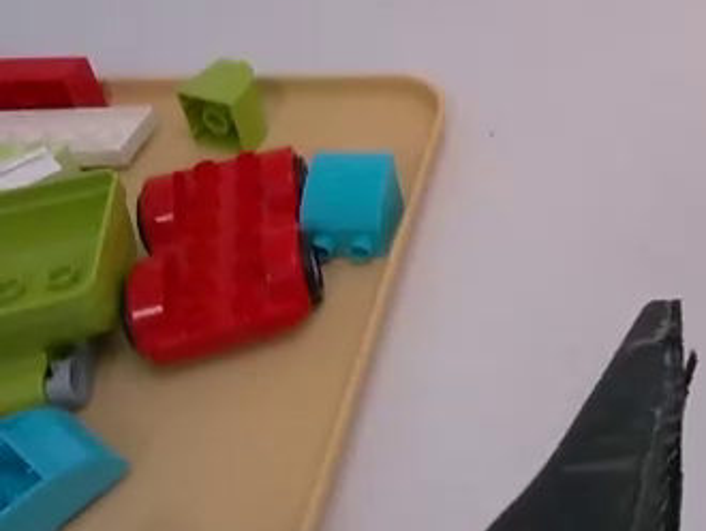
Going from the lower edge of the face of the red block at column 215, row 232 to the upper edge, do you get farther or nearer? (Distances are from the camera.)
Farther.
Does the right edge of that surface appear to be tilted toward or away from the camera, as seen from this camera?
Toward.
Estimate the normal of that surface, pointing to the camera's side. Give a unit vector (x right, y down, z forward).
(-0.26, -0.63, -0.73)
